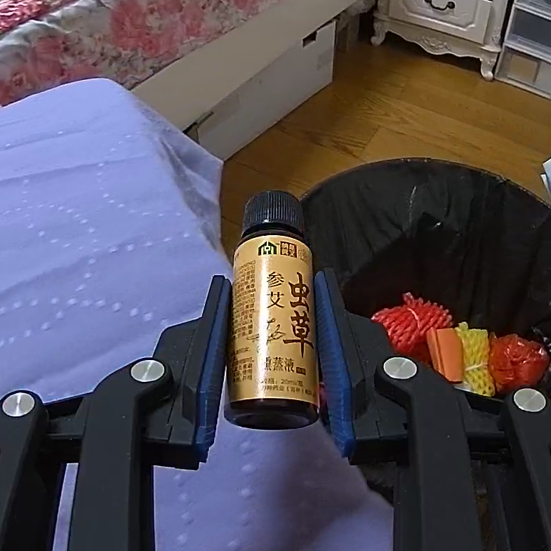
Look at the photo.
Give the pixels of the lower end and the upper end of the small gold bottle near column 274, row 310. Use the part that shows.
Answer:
column 269, row 429 and column 278, row 191
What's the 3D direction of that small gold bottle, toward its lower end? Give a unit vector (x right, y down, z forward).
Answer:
[-0.03, 0.83, -0.55]
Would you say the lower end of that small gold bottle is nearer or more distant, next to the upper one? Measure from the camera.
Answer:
nearer
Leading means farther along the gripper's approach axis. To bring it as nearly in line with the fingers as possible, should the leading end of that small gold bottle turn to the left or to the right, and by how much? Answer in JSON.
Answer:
{"turn": "left", "degrees": 2}
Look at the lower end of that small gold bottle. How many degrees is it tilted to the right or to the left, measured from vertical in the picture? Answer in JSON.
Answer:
{"direction": "left", "degrees": 2}
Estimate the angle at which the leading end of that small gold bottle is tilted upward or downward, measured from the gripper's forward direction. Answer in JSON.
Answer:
{"direction": "up", "degrees": 29}
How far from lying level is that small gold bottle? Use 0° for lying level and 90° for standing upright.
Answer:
0°
